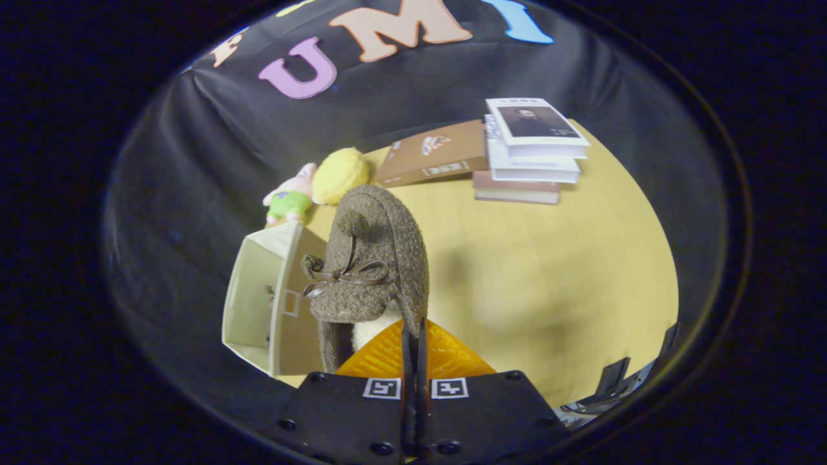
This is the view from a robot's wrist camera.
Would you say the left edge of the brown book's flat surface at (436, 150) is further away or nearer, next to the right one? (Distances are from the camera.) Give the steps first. Normal (right, down, forward): x=-0.49, y=-0.48, z=-0.73
Result: further away
